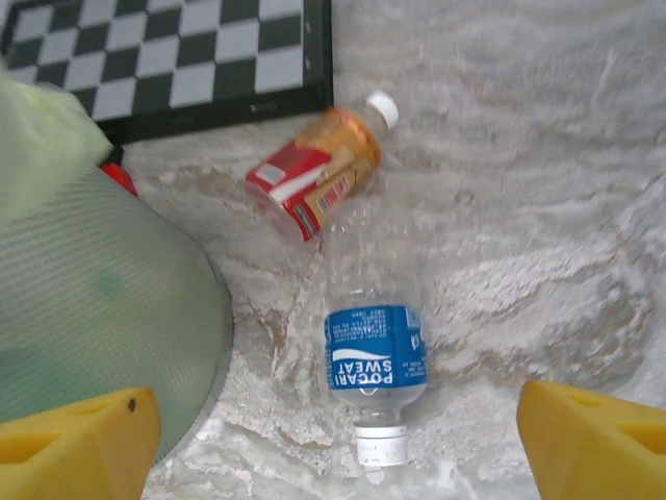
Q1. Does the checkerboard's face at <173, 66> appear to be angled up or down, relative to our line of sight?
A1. Up

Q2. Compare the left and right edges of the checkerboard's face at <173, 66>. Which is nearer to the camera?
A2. The right edge

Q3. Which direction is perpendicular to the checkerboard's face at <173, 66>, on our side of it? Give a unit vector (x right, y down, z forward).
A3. (-0.21, -0.30, -0.93)

